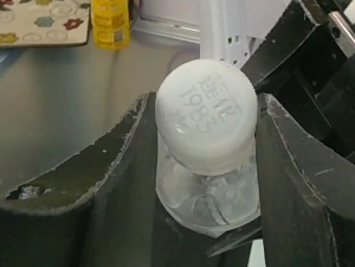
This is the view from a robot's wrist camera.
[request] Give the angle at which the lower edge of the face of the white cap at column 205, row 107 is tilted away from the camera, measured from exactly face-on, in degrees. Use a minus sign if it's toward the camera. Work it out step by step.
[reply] Normal (right, down, forward): x=-0.01, y=-0.26, z=-0.97
Result: -18
